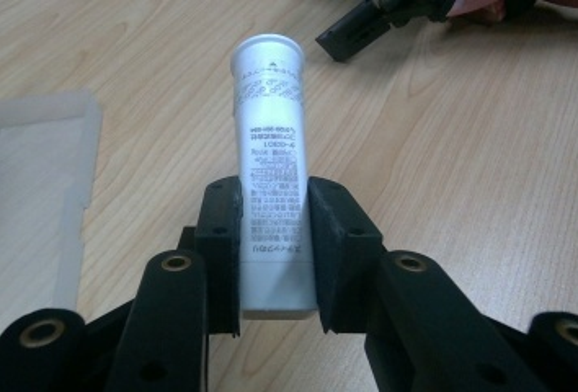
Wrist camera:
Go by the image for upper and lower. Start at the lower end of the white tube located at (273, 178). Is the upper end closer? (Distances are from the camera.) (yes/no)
no
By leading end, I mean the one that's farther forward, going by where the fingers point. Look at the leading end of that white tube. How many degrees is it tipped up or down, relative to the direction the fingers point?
up by 53°
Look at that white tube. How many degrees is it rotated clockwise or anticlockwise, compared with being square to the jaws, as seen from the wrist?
0°
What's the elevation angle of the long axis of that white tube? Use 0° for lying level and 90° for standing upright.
12°
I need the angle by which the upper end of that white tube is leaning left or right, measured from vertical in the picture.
left by 2°
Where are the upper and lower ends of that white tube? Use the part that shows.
(267, 34) and (278, 318)
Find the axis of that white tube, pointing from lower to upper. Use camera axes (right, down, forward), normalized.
(-0.05, -0.94, 0.33)
